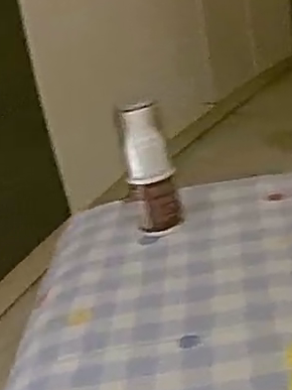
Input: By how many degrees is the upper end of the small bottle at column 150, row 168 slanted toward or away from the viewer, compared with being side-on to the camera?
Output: Toward by 14°
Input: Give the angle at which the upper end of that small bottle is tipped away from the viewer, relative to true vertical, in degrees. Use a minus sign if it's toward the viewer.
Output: 6
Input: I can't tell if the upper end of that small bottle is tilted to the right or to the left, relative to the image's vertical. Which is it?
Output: Left
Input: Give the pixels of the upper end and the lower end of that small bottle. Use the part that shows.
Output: column 135, row 104 and column 166, row 231
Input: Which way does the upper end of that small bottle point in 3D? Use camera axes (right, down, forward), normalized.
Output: [-0.25, -0.93, -0.28]
